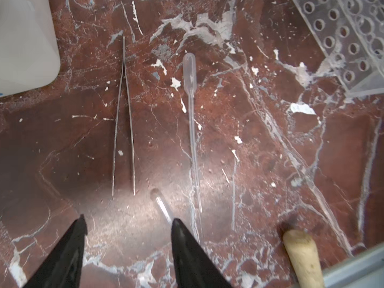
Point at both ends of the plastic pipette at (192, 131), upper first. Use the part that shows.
(187, 52) and (197, 212)

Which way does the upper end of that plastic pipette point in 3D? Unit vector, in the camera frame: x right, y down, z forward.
(-0.05, -0.99, -0.14)

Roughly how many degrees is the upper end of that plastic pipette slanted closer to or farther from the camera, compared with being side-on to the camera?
closer to the camera by 5°

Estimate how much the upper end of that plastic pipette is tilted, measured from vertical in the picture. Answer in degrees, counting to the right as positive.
-4

